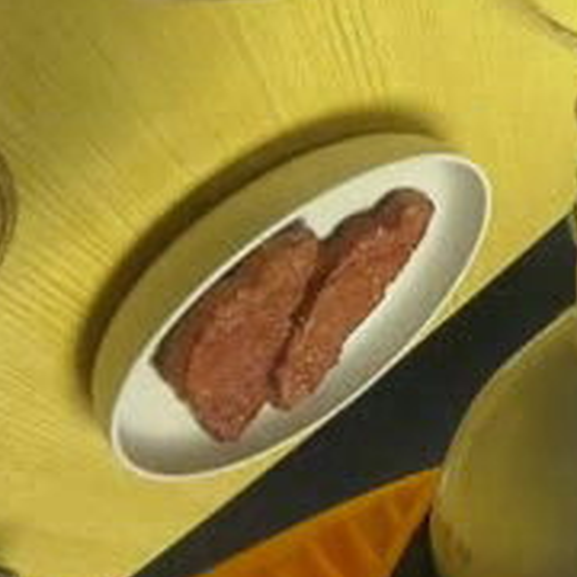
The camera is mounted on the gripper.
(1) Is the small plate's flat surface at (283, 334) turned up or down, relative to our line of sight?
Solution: Down.
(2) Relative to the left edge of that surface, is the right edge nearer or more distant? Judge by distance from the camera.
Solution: More distant.
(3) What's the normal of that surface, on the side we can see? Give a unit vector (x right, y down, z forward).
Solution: [0.66, 0.61, -0.44]
